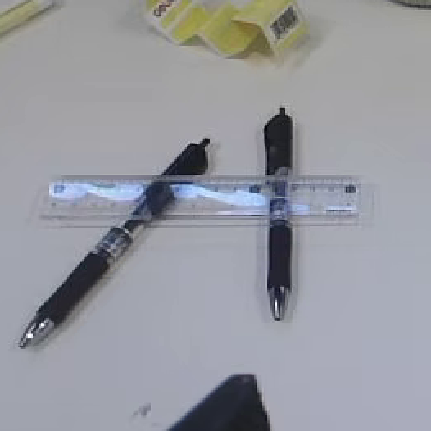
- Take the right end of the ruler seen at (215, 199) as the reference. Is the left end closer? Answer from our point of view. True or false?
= False.
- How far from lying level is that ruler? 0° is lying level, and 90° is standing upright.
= 4 deg.
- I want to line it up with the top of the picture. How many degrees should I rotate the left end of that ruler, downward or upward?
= 0 deg.
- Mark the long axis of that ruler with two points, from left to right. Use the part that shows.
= (38, 199) and (371, 200)
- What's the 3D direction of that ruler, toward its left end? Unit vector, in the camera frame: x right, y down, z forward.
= [-0.95, 0.00, 0.33]
